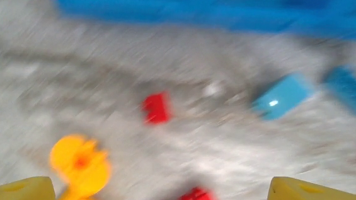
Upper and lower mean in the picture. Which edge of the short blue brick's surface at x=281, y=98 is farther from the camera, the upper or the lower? Lower.
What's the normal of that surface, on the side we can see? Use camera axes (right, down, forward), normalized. (-0.36, 0.37, -0.86)
